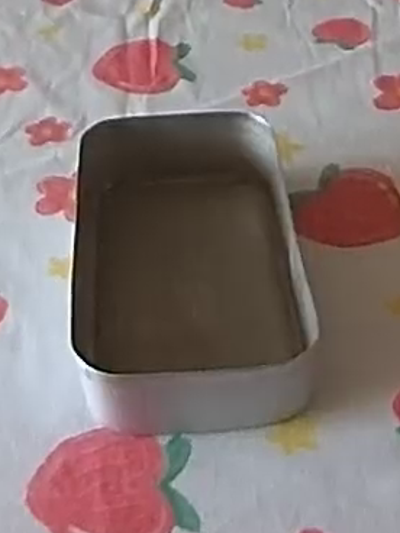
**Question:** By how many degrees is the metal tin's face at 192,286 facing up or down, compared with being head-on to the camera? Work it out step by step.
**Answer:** Normal (right, down, forward): (-0.05, -0.68, -0.73)
Result: Up by 41°.

